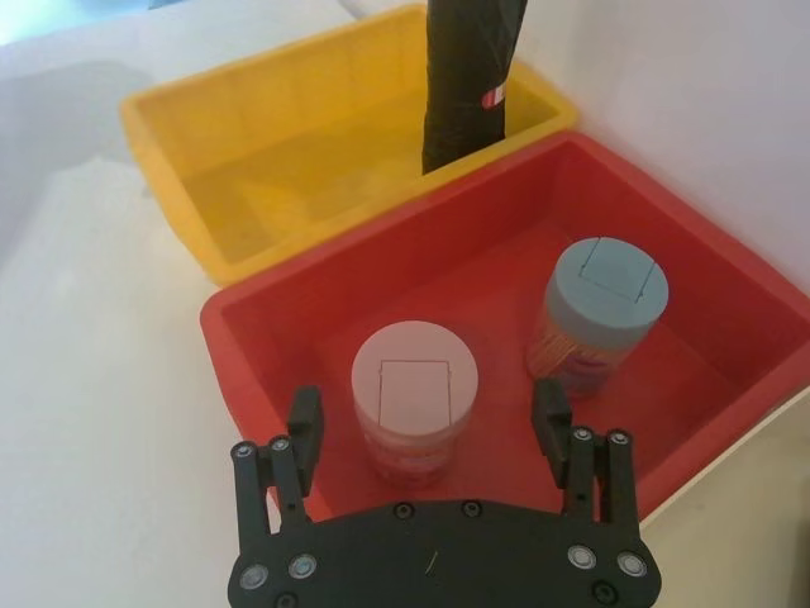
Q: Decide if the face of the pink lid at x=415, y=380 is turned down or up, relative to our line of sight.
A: Up
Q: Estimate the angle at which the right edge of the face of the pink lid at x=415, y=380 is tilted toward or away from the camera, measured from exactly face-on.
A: 0 deg
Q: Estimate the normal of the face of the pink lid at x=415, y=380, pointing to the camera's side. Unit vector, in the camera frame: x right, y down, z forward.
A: x=-0.02, y=-0.53, z=-0.85
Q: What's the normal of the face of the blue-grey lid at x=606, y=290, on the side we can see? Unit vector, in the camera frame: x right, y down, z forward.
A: x=-0.07, y=-0.50, z=-0.86
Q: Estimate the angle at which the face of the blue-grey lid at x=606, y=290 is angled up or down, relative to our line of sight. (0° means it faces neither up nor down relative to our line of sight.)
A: Up by 33 deg
